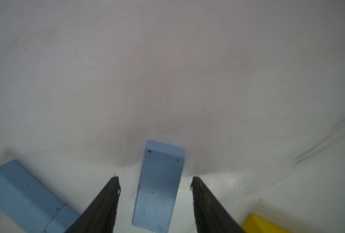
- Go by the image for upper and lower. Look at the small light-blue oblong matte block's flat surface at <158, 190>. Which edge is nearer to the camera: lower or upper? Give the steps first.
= Normal (right, down, forward): x=0.07, y=0.21, z=-0.97
Result: the upper edge
